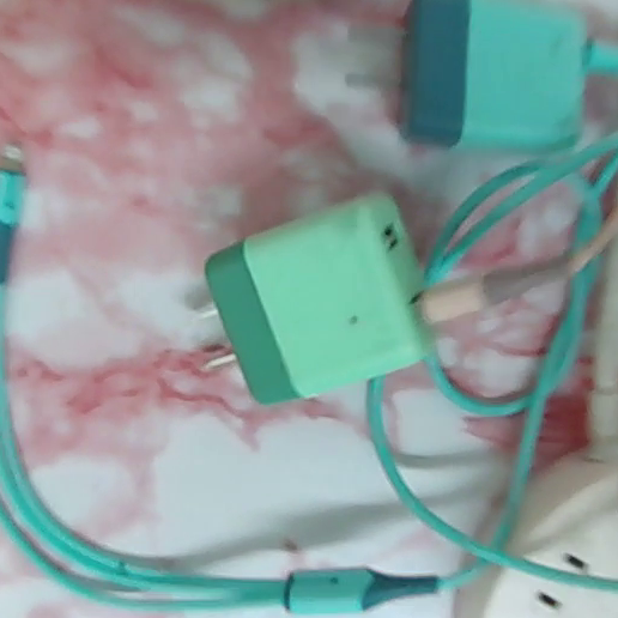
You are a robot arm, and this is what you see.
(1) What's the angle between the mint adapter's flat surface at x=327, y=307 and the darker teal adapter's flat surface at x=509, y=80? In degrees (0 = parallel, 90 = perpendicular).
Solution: 12°
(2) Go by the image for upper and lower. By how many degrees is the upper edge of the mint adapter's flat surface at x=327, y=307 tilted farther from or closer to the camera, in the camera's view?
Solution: closer by 14°
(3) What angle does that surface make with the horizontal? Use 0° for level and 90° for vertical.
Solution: 12°
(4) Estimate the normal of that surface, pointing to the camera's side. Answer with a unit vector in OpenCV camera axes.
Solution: x=-0.09, y=0.25, z=-0.96
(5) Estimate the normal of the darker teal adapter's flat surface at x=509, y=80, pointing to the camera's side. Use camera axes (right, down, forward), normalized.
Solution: x=0.04, y=0.08, z=-1.00
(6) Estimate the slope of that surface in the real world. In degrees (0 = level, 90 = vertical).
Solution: 1°
